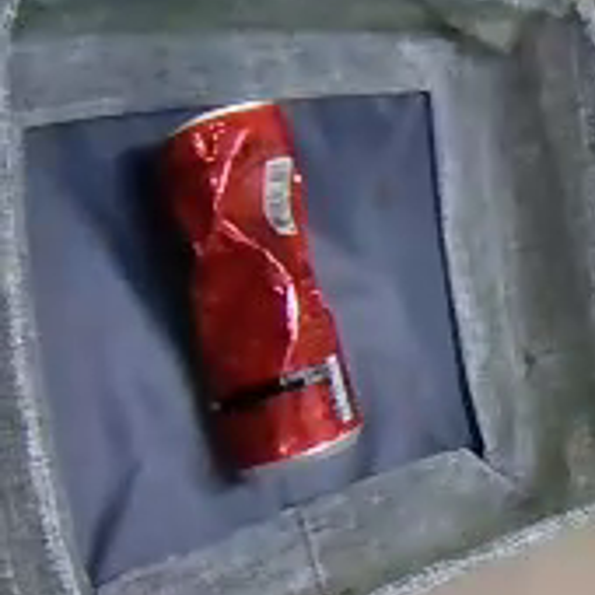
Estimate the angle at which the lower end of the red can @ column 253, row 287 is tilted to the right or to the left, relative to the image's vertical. right by 11 degrees
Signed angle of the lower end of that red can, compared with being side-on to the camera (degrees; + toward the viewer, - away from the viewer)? 0
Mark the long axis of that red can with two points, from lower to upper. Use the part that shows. column 294, row 464 and column 222, row 108
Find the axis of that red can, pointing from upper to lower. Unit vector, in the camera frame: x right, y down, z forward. [0.24, 0.97, 0.01]
